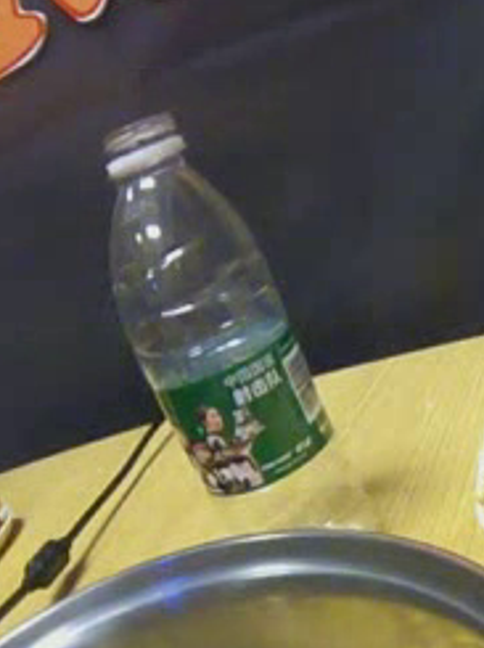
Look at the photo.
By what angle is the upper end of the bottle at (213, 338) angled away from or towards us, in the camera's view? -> 4° towards us
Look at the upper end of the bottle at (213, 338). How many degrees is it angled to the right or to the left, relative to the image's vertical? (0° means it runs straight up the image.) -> 23° to the left
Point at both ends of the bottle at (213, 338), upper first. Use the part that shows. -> (138, 120) and (319, 551)
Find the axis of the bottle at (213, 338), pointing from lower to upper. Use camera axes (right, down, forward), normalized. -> [-0.39, -0.92, -0.05]
